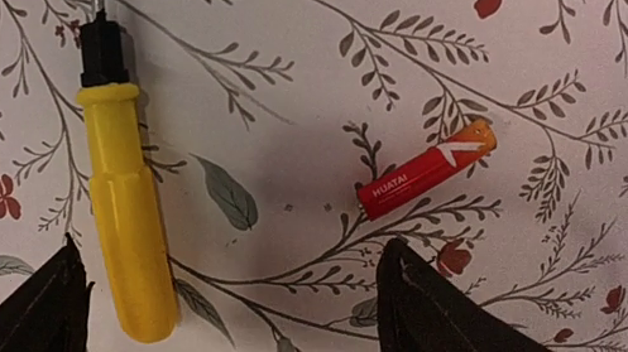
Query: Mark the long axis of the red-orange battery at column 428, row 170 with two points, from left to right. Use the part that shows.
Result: column 360, row 206 and column 493, row 131
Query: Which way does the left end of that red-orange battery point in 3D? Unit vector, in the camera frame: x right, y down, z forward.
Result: (-0.90, 0.43, 0.06)
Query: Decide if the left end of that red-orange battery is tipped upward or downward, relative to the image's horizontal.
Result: Downward.
